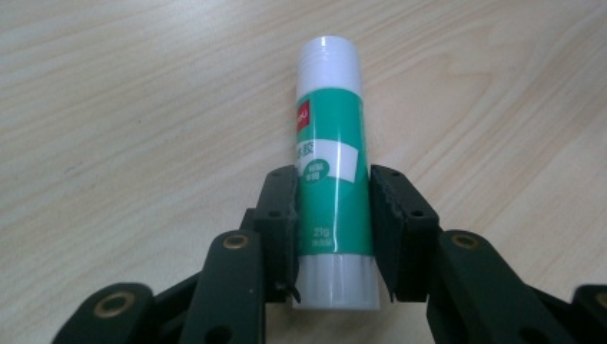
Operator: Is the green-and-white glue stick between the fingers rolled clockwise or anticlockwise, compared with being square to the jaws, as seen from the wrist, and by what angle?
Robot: Anticlockwise by 1°
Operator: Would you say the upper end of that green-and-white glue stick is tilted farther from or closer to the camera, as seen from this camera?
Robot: Farther
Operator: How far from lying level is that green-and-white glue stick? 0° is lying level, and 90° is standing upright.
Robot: 1°
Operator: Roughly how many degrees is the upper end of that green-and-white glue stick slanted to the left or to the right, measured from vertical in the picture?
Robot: Left by 3°
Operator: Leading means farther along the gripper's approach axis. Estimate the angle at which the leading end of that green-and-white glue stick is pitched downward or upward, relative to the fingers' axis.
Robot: Up by 49°
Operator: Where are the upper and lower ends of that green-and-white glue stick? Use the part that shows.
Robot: (327, 36) and (340, 309)
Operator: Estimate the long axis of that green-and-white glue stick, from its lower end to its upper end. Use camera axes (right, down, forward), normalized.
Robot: x=-0.01, y=-0.92, z=0.38
